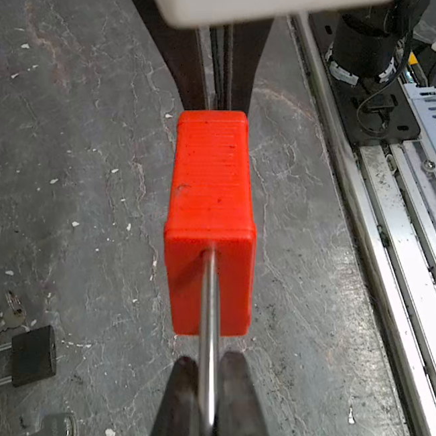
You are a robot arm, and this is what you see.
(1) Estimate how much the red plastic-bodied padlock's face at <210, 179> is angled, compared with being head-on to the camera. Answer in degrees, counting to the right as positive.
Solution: 0
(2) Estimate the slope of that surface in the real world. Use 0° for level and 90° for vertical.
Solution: 14 deg
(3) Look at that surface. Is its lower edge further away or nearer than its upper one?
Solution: nearer
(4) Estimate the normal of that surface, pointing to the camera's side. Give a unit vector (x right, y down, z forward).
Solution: x=0.01, y=-0.69, z=-0.73
